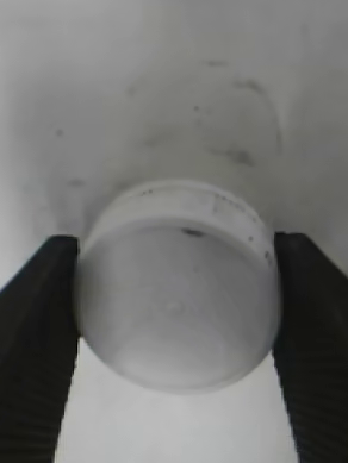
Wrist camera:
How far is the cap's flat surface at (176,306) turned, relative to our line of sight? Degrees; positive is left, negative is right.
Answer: 7
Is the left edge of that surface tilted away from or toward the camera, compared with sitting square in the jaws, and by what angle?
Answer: 7° away
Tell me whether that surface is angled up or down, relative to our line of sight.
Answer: down
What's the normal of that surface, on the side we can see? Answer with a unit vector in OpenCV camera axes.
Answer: x=-0.12, y=0.37, z=-0.92
